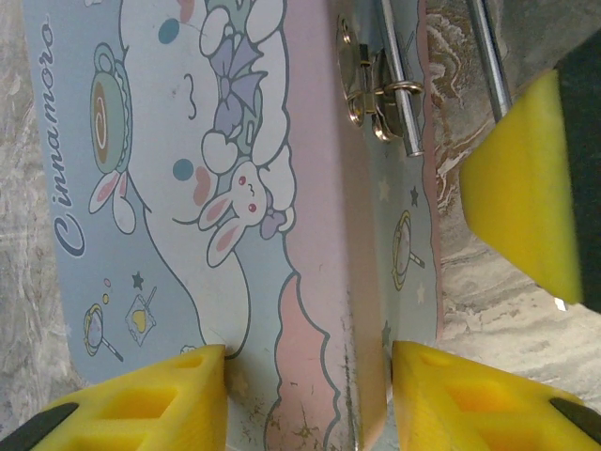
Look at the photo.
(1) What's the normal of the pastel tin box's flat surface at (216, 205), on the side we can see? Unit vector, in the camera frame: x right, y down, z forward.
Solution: (-0.56, 0.10, -0.82)
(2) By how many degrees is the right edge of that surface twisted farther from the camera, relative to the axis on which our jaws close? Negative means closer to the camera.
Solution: -32
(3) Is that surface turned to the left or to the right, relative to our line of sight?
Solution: to the left
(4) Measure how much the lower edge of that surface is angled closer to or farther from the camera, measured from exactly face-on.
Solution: 5 deg farther from the camera
